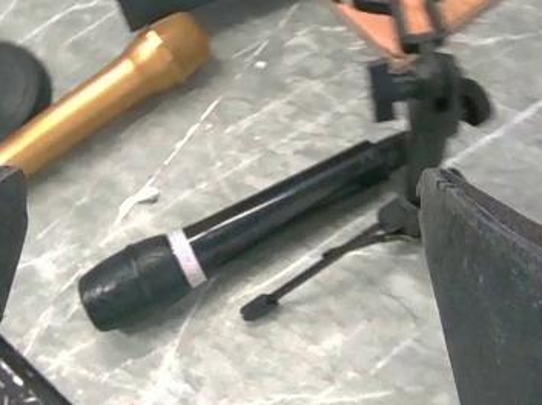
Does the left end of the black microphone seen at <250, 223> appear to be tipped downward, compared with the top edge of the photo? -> Yes.
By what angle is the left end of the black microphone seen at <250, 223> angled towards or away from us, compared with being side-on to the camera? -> 4° towards.
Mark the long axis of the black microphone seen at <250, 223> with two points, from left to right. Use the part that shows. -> <84, 309> and <409, 140>
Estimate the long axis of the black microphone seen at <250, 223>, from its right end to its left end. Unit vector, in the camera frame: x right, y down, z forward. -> (-0.88, 0.45, -0.10)
